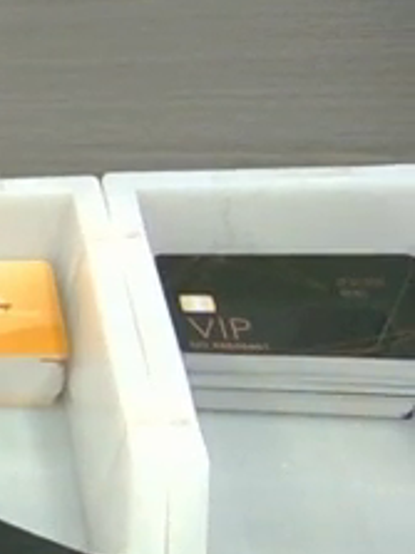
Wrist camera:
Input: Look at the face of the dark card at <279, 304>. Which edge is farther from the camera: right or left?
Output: The right edge.
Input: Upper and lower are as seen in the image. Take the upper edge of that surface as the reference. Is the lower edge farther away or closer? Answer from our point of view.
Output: Closer.
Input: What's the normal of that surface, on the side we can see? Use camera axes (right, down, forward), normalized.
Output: x=0.22, y=-0.64, z=-0.74
